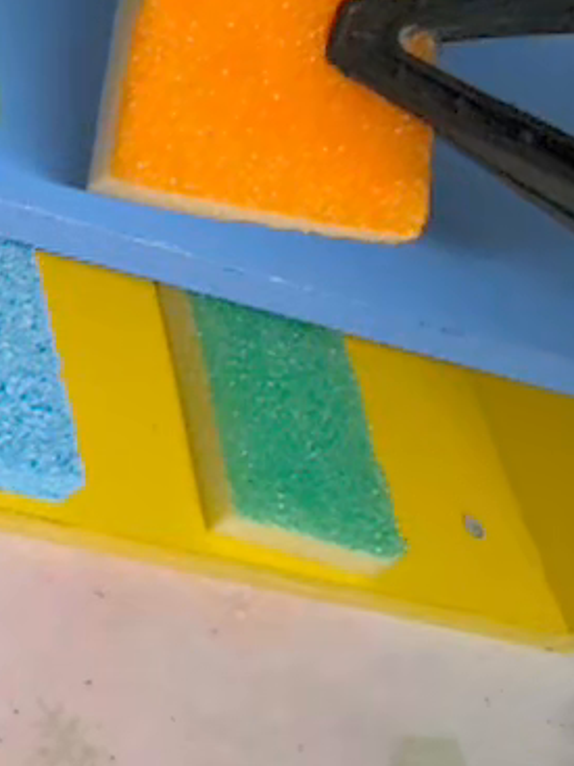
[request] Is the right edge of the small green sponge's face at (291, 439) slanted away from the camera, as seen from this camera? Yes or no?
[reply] Yes
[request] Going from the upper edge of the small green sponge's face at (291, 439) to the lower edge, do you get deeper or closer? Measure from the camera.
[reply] Closer
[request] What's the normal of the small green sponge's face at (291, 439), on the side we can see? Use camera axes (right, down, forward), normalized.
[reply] (0.61, -0.50, -0.61)
